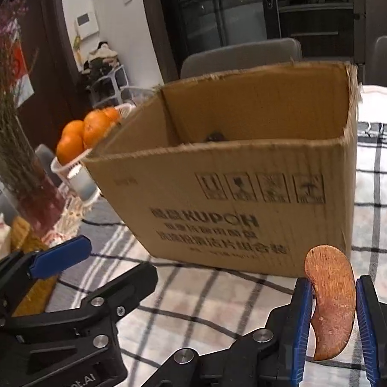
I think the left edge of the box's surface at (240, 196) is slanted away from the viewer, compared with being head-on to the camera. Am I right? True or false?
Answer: True
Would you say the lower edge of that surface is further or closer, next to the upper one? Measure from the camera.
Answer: Further
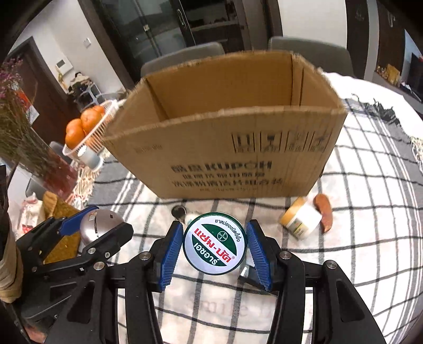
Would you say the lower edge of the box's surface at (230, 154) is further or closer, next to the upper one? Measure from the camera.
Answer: Further
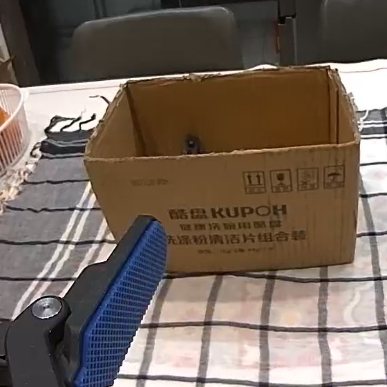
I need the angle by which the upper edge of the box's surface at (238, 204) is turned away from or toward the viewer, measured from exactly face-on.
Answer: Toward by 44 degrees
